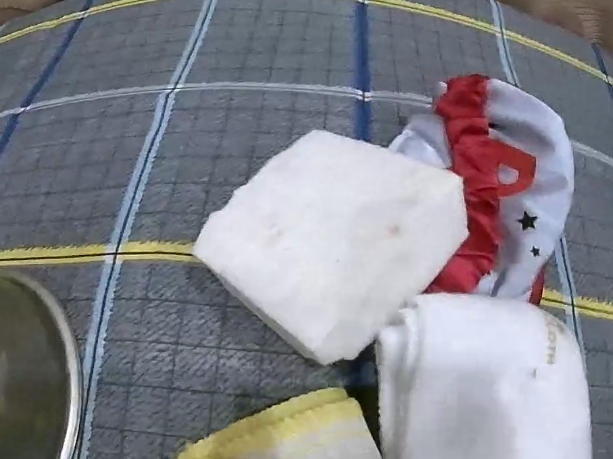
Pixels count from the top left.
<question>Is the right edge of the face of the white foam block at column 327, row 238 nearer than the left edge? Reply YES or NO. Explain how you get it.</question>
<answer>Normal (right, down, forward): [-0.34, -0.48, -0.80]
Result: YES</answer>
